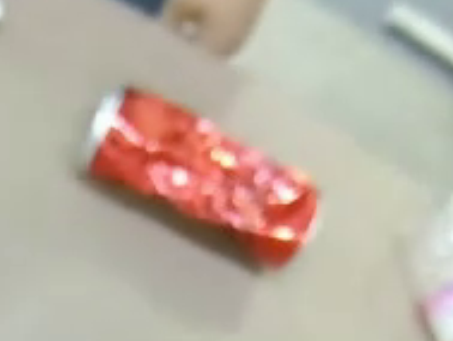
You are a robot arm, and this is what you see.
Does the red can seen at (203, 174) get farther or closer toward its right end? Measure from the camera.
farther

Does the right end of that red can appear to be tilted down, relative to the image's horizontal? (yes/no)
yes

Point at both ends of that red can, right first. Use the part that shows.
(313, 233) and (92, 118)

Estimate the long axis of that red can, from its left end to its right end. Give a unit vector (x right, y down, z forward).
[0.88, 0.45, 0.16]

